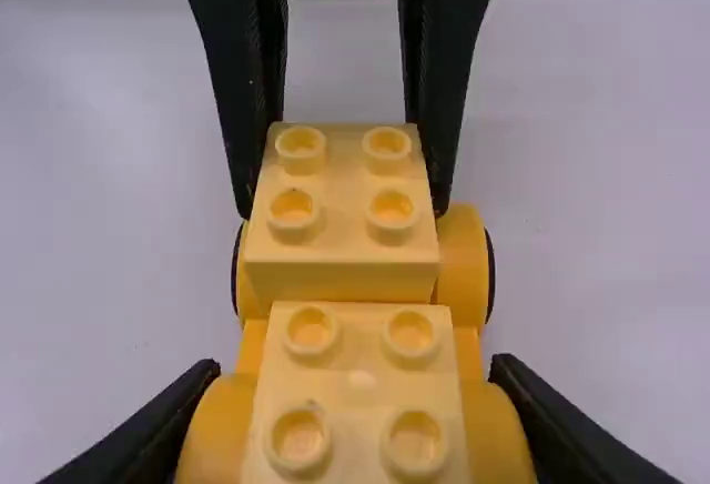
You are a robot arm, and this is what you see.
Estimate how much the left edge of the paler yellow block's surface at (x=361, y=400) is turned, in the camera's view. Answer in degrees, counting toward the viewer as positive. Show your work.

Normal (right, down, forward): [-0.01, -0.63, -0.77]
Result: 0

